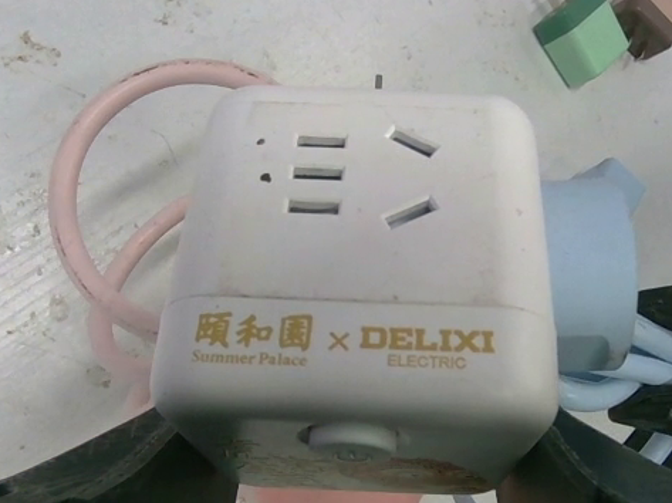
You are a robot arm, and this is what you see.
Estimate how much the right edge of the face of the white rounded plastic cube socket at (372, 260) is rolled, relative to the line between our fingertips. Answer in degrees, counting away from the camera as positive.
1
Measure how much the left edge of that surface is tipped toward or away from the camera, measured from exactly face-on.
0°
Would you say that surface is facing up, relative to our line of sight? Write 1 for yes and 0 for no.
1
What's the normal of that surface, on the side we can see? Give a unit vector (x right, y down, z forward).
[-0.06, -0.54, -0.84]
